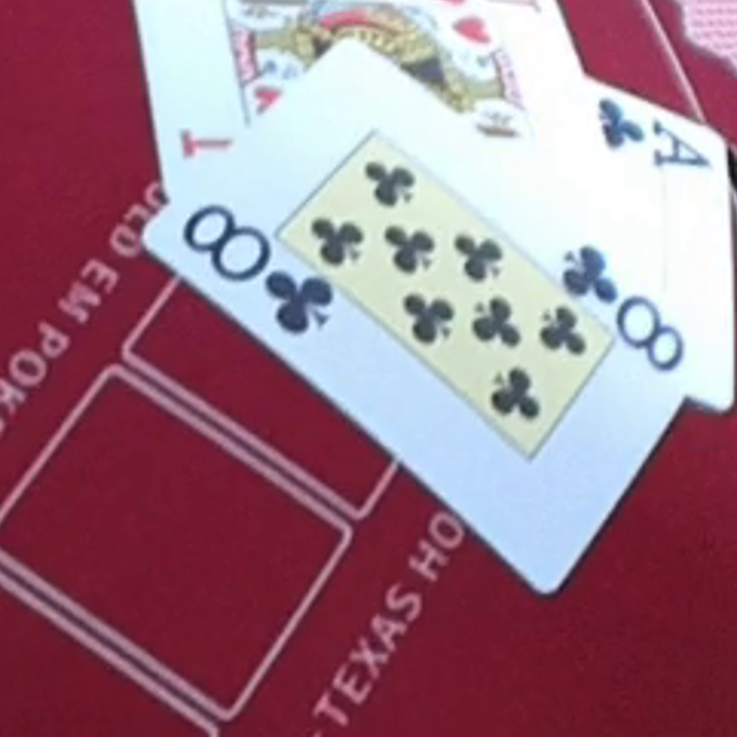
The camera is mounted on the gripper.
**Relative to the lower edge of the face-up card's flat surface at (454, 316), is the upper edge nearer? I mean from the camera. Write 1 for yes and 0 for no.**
0

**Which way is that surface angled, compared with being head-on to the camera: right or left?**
Right

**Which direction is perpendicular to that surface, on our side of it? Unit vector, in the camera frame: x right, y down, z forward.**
[0.29, -0.37, -0.88]

